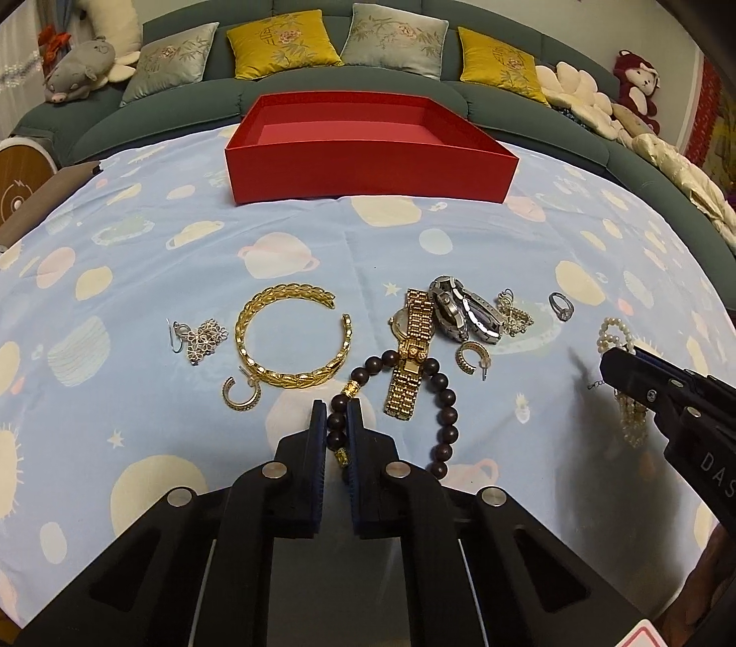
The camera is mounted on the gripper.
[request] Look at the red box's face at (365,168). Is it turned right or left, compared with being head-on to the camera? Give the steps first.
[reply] Normal (right, down, forward): [0.16, 0.80, -0.57]
Result: Right
